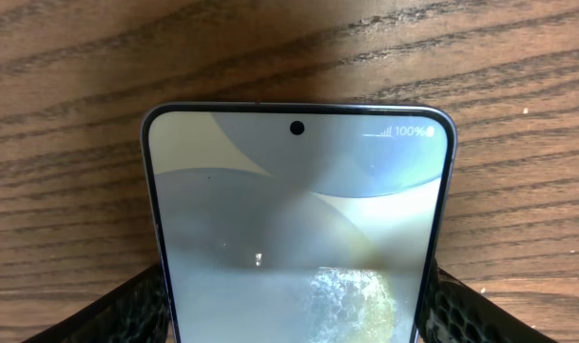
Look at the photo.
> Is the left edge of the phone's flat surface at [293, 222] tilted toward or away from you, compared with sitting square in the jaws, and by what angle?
Away from me by 1 degree
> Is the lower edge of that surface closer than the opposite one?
No
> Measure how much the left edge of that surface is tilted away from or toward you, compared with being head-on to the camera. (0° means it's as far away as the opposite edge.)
Away from me by 2 degrees
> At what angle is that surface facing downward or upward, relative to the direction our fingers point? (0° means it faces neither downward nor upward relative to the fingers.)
Upward by 9 degrees
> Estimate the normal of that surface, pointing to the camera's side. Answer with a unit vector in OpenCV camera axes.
x=-0.05, y=0.30, z=-0.95
